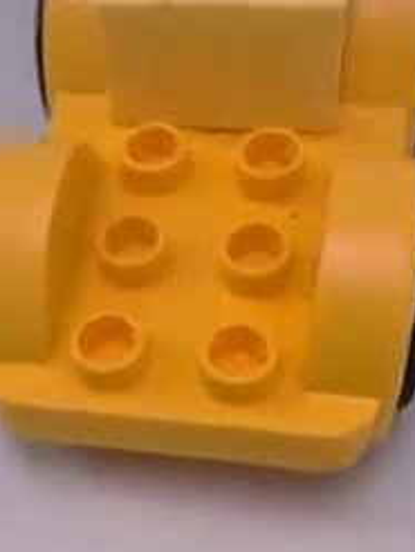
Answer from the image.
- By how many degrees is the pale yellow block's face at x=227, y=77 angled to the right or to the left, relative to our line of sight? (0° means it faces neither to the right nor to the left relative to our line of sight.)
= 8° left
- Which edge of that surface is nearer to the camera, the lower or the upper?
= upper
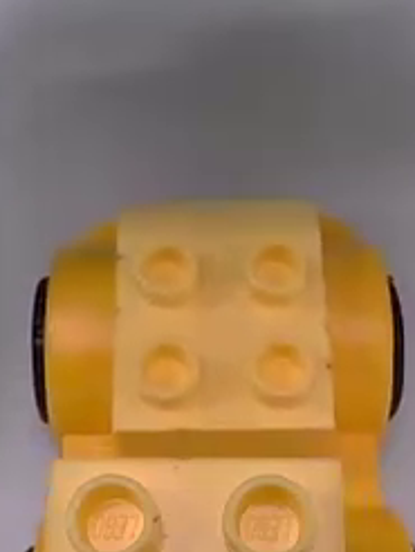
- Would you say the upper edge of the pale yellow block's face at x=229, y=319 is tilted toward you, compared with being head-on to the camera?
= no
